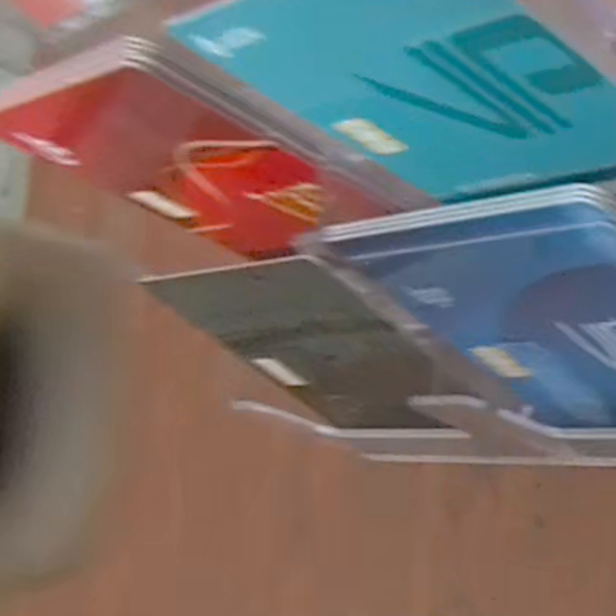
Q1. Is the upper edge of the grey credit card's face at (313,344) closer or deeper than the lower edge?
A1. closer

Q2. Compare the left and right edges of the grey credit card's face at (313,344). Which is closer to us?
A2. the right edge

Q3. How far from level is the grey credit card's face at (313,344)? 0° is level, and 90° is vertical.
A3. 59°

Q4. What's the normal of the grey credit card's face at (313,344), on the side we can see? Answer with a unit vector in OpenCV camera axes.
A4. (-0.64, 0.71, -0.30)

